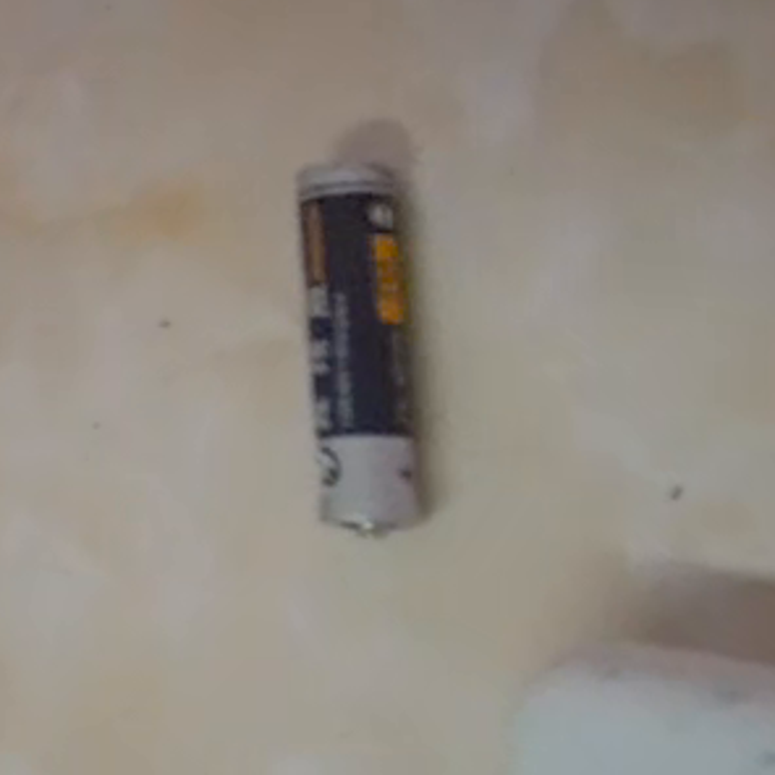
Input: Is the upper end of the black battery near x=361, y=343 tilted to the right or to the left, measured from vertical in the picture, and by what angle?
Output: Left by 4°.
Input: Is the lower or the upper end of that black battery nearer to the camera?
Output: Lower.
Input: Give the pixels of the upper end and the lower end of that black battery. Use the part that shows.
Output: x=346, y=153 and x=376, y=535
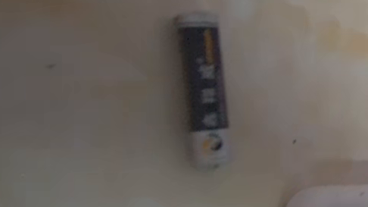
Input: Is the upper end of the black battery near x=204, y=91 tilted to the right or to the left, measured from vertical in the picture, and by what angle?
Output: Left by 5°.
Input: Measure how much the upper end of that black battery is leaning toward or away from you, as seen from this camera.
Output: Away by 2°.
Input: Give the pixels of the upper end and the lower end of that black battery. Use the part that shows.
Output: x=197, y=12 and x=211, y=168
